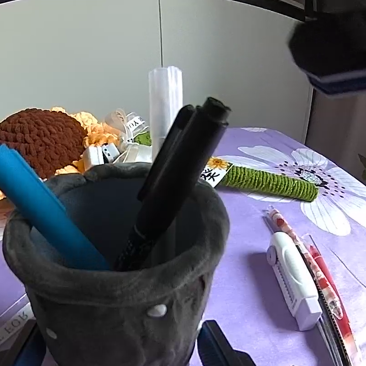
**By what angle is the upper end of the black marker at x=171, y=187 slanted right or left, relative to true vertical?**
22 deg right

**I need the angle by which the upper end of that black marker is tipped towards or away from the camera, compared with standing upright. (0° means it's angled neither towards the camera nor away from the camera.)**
4 deg towards the camera

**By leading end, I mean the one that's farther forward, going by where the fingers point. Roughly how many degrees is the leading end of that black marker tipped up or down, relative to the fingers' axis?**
57 deg down

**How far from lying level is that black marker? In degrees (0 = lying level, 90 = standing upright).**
68 deg

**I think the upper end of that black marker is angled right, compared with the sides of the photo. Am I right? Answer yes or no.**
yes

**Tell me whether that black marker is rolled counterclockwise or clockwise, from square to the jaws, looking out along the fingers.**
clockwise

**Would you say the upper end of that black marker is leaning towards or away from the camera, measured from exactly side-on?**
towards the camera

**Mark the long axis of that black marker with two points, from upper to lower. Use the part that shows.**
x=216, y=99 and x=124, y=275

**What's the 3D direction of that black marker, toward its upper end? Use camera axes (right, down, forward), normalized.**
x=0.43, y=-0.78, z=-0.45

